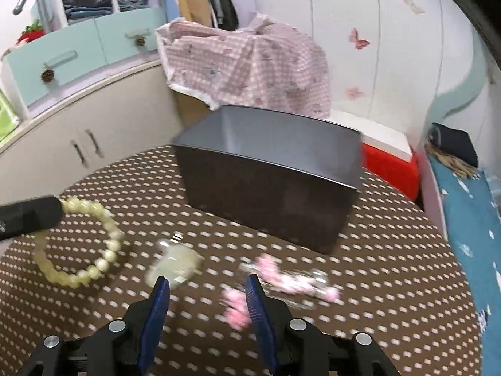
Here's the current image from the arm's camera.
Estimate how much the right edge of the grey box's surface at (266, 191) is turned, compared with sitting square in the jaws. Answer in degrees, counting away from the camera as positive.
-32
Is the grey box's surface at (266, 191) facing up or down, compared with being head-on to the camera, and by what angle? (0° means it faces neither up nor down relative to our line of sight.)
Down by 40 deg.
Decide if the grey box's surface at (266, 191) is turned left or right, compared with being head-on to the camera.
Left.
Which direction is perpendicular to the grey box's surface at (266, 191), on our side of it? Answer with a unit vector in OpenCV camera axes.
[-0.41, 0.59, -0.70]
